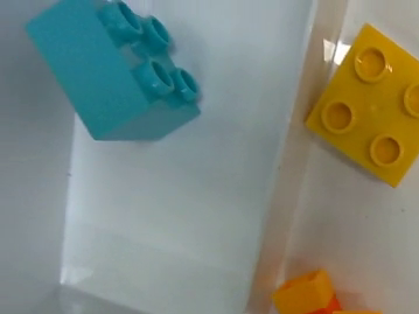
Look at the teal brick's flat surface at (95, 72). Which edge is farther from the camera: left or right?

Left

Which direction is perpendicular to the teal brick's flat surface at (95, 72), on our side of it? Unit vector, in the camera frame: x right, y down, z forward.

x=-0.38, y=0.05, z=-0.93

